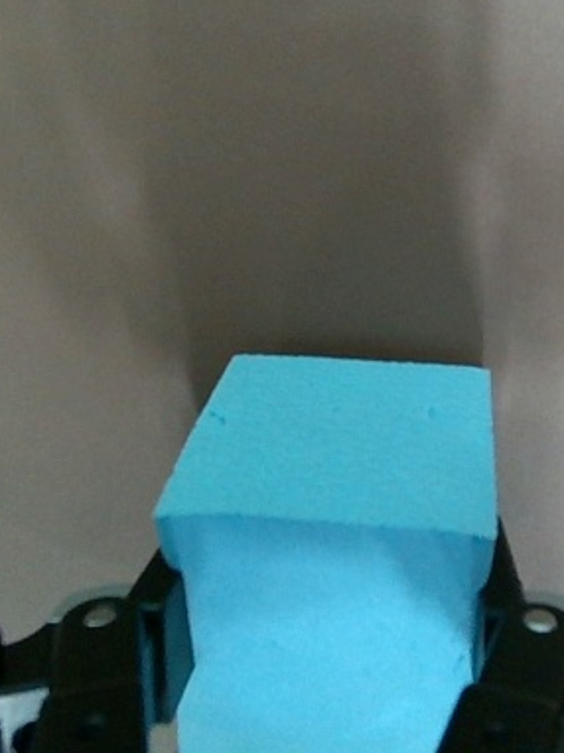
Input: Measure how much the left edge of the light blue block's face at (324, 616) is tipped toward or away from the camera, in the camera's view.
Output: away by 13°
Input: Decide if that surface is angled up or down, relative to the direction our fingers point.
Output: down
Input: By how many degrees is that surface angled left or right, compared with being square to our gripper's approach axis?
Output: left by 6°
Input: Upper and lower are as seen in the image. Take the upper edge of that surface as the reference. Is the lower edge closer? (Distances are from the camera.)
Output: no
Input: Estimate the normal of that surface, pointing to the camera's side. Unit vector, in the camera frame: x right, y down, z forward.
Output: x=-0.22, y=0.47, z=-0.85
